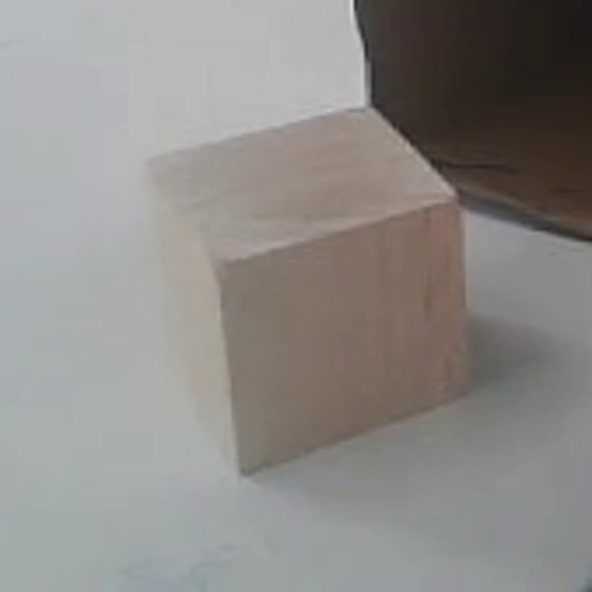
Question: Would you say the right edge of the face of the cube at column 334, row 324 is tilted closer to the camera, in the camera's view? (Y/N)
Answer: N

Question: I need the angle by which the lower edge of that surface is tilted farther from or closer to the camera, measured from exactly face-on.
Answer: 30° farther.

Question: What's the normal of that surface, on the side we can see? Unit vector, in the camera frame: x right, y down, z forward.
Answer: [0.32, 0.46, -0.83]

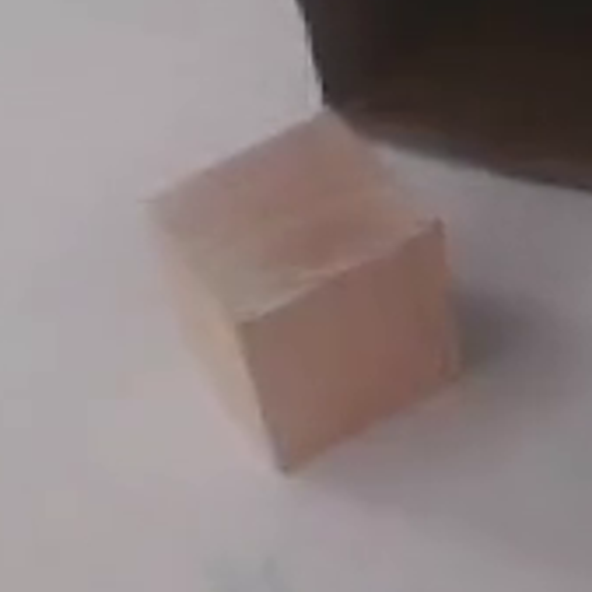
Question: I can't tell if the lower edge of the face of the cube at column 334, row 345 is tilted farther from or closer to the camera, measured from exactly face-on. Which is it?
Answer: Farther.

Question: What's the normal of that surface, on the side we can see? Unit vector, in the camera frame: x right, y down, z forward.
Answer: [0.46, 0.55, -0.70]

